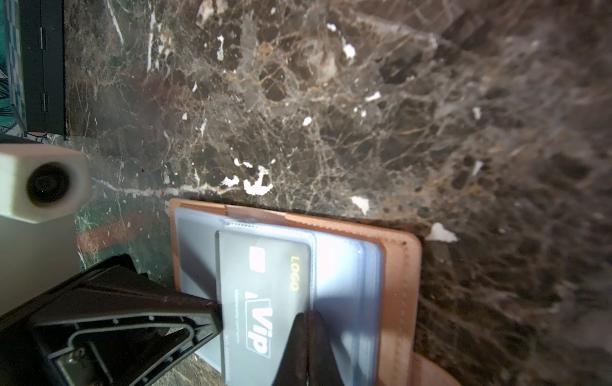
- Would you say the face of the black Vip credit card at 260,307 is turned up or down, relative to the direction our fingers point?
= up
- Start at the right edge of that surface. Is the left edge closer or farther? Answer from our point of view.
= farther
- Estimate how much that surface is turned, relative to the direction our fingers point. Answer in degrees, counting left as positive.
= 32
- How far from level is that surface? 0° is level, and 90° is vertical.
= 3°
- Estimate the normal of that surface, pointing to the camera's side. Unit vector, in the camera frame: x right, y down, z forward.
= (-0.50, 0.06, -0.86)
